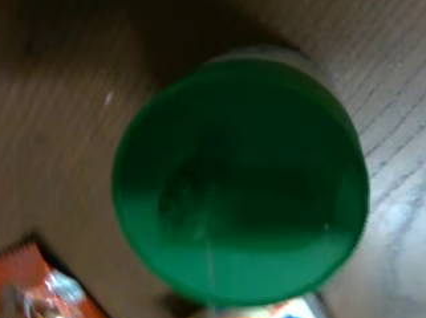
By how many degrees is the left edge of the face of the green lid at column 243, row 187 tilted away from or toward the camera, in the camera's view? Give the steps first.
Normal (right, down, forward): (-0.19, 0.23, -0.95)
Result: away by 8 degrees

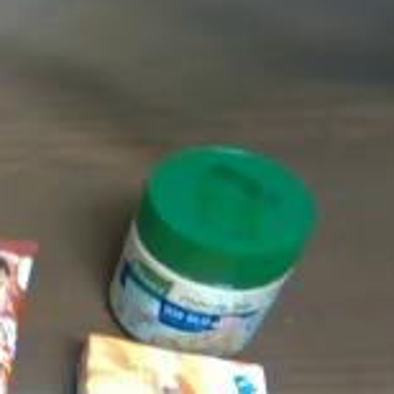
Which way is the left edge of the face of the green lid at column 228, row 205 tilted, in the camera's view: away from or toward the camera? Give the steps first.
Normal (right, down, forward): (0.23, -0.66, -0.72)
Result: toward

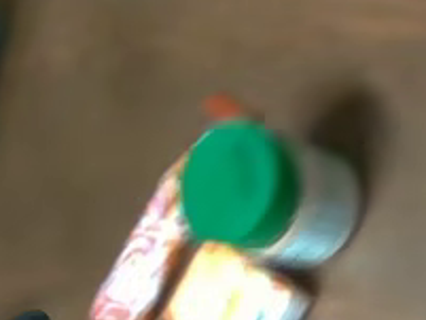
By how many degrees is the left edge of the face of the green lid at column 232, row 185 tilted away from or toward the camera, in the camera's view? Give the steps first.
Normal (right, down, forward): (-0.67, -0.21, -0.71)
Result: away by 42 degrees

